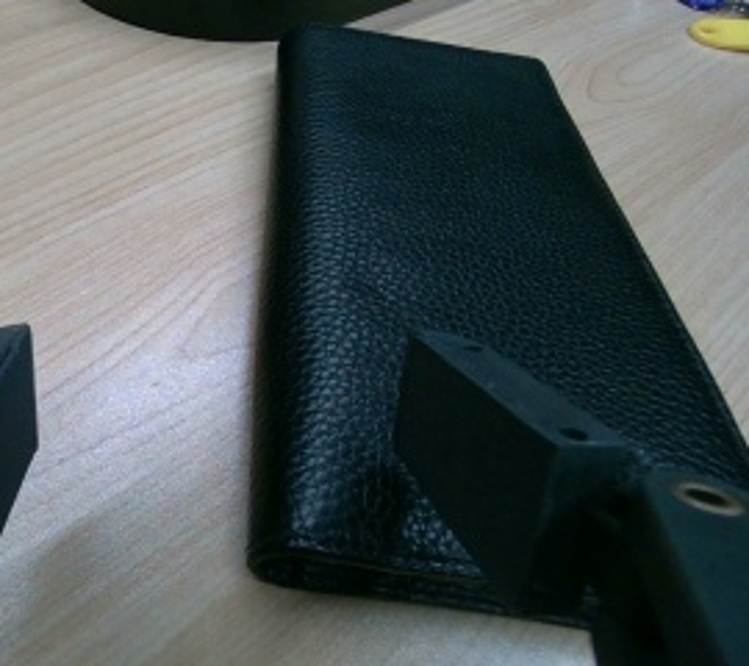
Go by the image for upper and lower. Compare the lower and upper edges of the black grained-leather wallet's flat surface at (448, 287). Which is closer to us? lower
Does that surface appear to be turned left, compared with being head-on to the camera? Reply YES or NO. NO
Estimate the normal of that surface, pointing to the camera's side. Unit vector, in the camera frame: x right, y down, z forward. (0.31, -0.60, -0.74)
